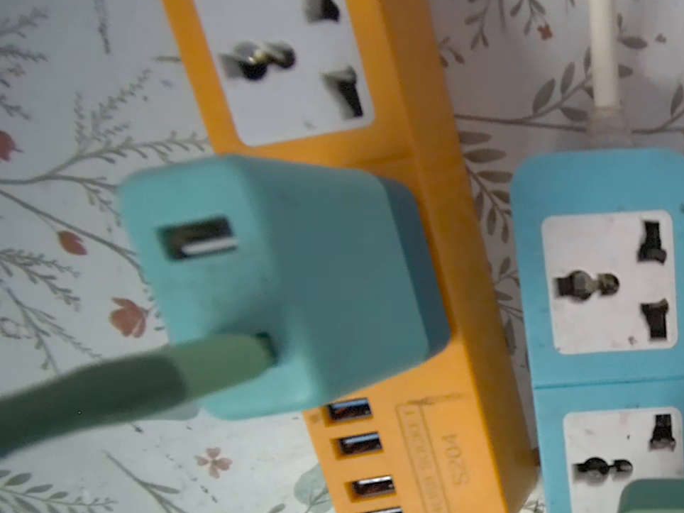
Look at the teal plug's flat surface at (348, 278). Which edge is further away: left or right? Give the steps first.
Normal (right, down, forward): (0.75, -0.19, -0.63)
Result: The right edge

